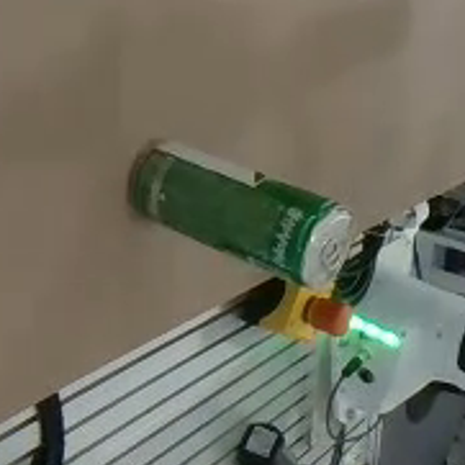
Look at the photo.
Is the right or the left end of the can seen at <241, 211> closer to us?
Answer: the right end
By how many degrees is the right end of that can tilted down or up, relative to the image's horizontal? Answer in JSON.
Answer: {"direction": "down", "degrees": 21}
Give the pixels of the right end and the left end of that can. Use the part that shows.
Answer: <348, 252> and <134, 169>
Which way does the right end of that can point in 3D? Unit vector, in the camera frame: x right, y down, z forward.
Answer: (0.79, 0.31, -0.52)
